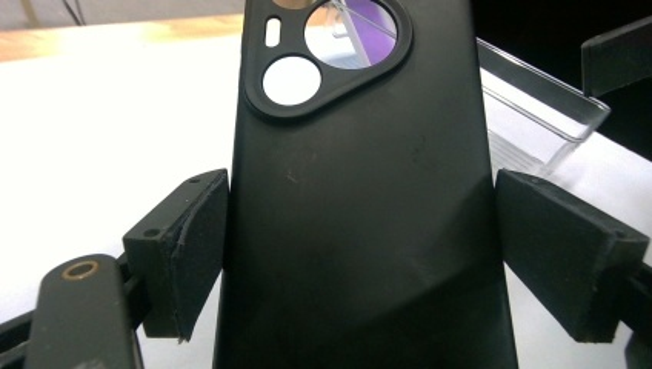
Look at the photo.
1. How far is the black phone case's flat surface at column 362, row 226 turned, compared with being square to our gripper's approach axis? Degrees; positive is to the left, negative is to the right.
3
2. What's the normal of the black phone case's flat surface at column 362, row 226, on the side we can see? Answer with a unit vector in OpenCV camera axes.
[-0.05, -0.22, -0.98]
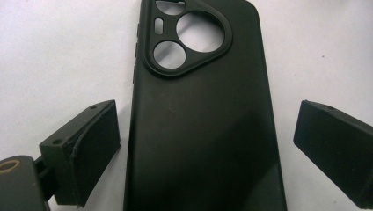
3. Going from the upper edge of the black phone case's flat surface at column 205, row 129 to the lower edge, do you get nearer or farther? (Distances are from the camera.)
Nearer
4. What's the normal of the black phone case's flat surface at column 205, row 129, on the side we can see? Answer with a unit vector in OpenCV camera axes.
[0.16, -0.29, -0.94]
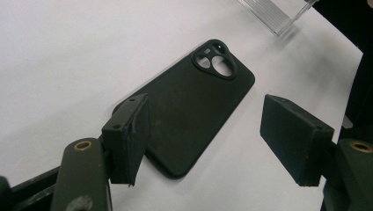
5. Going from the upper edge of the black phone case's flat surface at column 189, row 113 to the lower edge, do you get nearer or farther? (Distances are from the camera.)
Nearer
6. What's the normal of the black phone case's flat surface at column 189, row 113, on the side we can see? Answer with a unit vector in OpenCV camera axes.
[0.37, -0.45, -0.81]
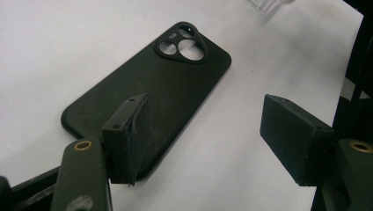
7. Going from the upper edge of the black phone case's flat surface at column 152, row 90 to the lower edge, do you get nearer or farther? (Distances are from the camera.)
Nearer
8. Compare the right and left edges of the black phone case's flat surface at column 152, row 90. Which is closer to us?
Left
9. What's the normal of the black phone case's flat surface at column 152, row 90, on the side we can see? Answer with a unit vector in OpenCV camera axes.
[0.27, -0.46, -0.85]
